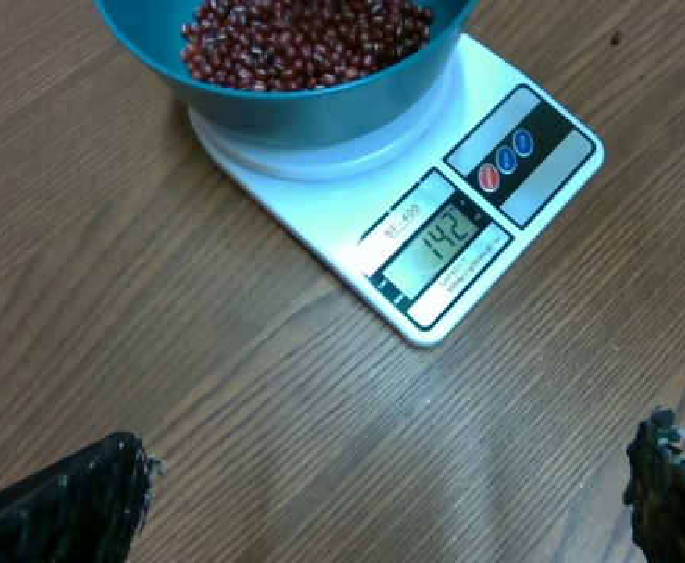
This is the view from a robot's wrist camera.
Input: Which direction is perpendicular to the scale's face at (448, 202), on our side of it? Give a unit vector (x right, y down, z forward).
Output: (-0.04, -0.25, -0.97)
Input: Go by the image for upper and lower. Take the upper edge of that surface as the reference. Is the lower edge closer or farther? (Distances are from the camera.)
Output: closer
